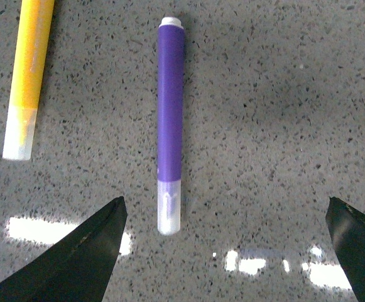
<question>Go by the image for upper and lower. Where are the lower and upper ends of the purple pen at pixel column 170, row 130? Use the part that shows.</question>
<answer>column 168, row 234 and column 172, row 17</answer>
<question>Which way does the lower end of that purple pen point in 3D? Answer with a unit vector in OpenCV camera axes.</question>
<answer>(-0.02, 0.99, 0.10)</answer>
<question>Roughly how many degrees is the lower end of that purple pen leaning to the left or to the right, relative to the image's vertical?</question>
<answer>Left by 1 degree.</answer>
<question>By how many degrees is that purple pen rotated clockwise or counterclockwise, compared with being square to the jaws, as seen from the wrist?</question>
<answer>0 degrees.</answer>
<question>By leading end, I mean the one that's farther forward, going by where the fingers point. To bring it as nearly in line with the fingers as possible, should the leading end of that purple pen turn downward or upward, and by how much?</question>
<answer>Turn it down by 67 degrees.</answer>
